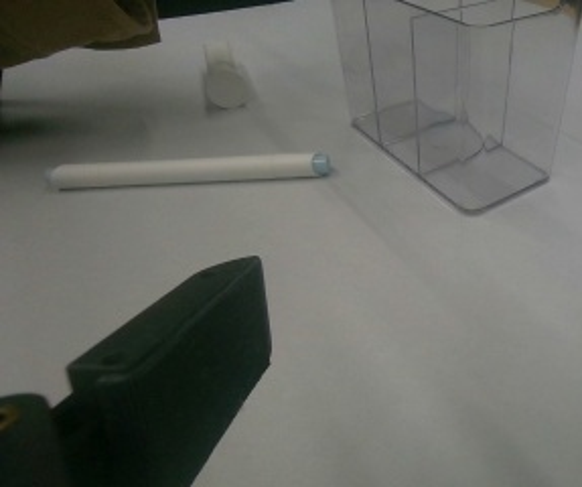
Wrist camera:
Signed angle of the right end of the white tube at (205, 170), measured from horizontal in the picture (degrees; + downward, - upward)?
-3

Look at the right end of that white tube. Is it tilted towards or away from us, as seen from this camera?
towards

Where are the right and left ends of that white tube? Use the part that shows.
(329, 164) and (47, 178)

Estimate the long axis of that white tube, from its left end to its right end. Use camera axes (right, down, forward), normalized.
(0.96, -0.05, -0.27)

